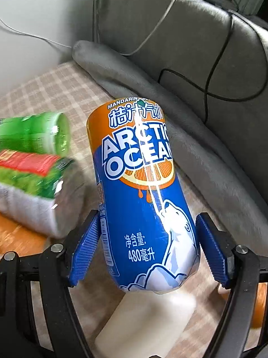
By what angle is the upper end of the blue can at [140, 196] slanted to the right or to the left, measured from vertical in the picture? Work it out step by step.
Ends: upper [123, 98]; lower [160, 292]
Result: 11° to the left
